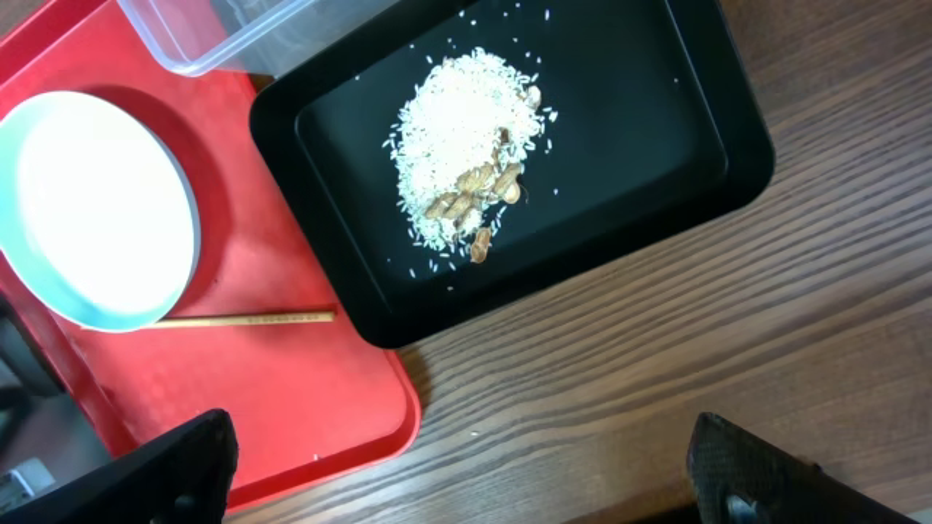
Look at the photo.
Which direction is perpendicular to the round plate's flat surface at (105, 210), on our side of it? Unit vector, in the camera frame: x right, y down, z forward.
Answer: (-0.17, 0.25, -0.95)
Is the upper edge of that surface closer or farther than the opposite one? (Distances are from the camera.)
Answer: closer
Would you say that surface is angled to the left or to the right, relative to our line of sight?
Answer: left
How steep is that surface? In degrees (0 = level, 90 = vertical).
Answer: 0°
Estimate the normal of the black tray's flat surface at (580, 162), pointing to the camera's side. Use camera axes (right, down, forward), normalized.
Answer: (-0.17, 0.24, -0.96)
